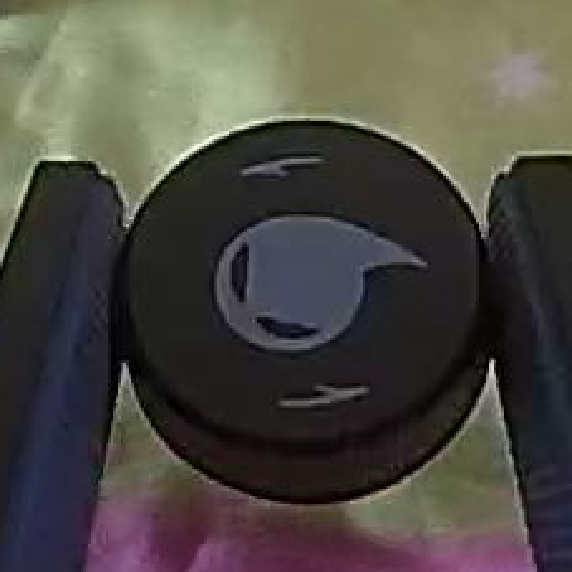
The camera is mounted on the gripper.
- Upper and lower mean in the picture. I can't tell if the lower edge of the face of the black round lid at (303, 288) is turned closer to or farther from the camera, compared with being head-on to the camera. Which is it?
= Closer to the camera.
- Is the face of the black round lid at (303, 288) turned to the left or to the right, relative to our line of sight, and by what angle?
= 2° to the left.
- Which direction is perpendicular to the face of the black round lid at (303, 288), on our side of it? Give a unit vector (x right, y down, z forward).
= (-0.04, -0.39, -0.92)
